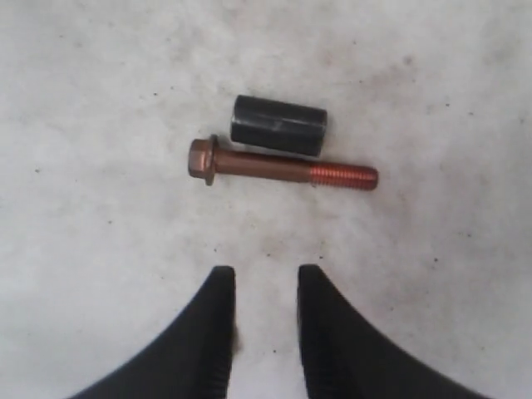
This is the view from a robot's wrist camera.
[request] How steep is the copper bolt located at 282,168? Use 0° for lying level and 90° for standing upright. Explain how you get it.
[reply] Ends: right 378,180; left 188,157
Axis, left to right (right, down, forward): [0.99, 0.12, 0.02]
Up: [-0.11, 0.44, -0.89]
Result: 4°
